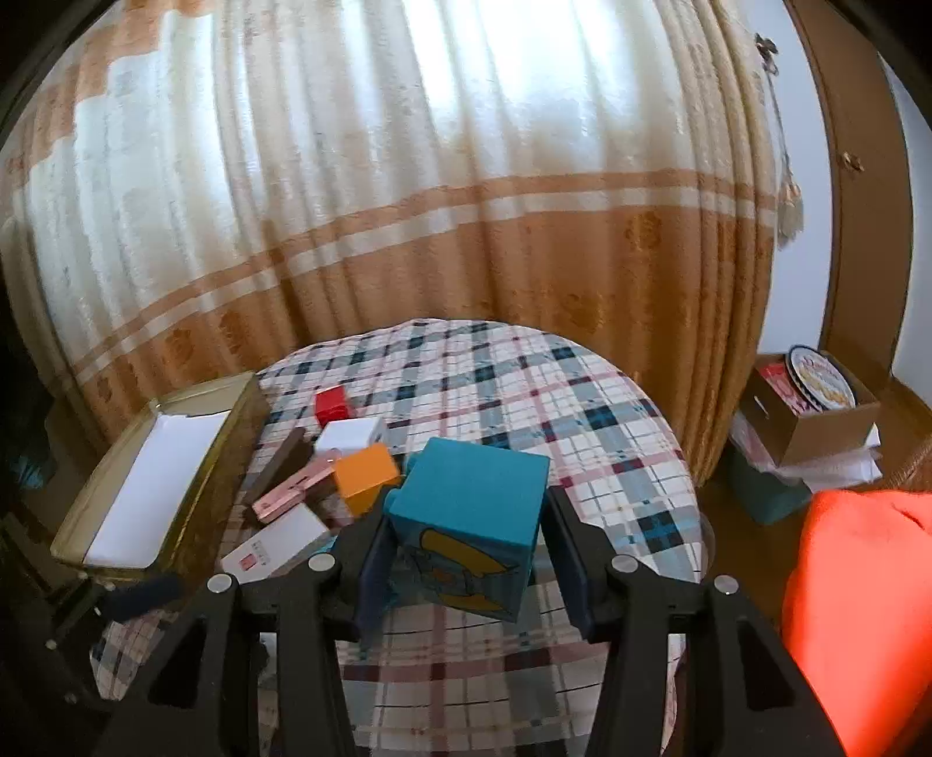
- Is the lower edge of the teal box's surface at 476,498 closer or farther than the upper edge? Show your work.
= Normal (right, down, forward): (-0.04, -0.83, -0.55)
Result: Closer
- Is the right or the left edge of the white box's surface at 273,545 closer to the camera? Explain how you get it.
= Normal (right, down, forward): (-0.19, -0.85, -0.50)
Result: Right
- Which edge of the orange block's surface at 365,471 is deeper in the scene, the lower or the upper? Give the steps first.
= Normal (right, down, forward): (-0.17, -0.84, -0.51)
Result: Upper
